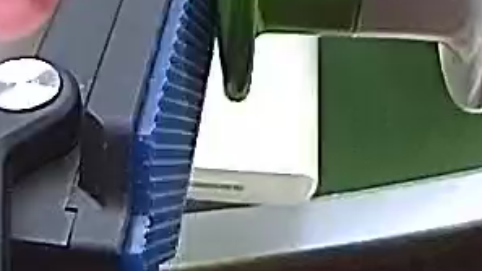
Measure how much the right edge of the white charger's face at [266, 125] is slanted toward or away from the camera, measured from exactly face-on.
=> 9° away
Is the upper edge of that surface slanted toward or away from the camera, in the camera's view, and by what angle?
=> 19° away
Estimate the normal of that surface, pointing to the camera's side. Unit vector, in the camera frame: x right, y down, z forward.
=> x=0.12, y=-0.32, z=-0.94
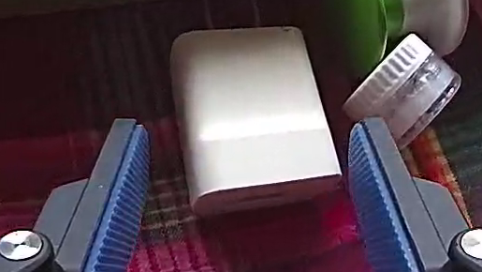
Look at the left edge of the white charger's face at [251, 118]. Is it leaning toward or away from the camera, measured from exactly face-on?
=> toward
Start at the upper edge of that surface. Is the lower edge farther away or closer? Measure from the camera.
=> closer
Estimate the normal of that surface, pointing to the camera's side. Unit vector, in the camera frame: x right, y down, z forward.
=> x=0.20, y=-0.39, z=-0.90
